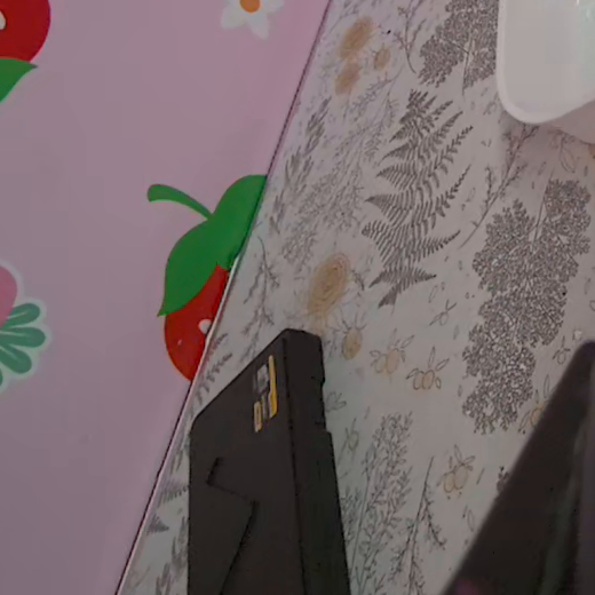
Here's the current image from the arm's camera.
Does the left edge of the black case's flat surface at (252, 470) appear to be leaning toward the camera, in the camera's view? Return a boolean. False
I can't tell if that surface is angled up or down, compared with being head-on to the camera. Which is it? Up
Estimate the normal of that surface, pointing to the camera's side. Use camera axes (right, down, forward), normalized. [-0.79, -0.30, -0.54]
